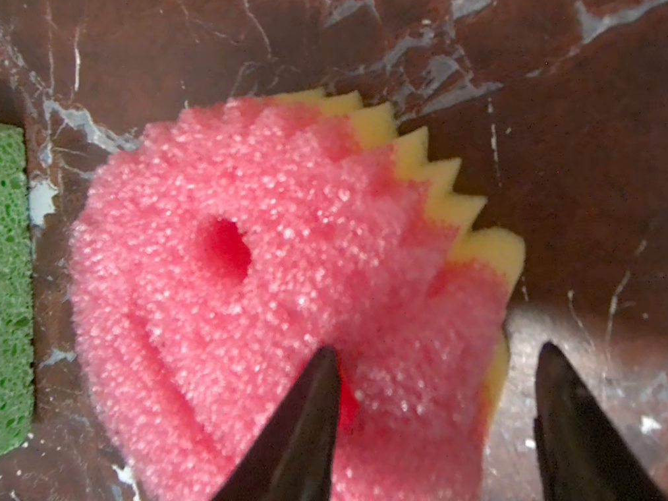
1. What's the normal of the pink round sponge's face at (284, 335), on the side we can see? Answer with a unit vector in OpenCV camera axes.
x=-0.51, y=0.25, z=-0.83
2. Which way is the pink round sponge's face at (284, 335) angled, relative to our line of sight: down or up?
Down.
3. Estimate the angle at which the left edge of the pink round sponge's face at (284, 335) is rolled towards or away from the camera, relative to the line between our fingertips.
Away by 19°.
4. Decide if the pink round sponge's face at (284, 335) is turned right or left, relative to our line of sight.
Left.
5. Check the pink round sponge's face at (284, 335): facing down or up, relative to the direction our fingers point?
Up.
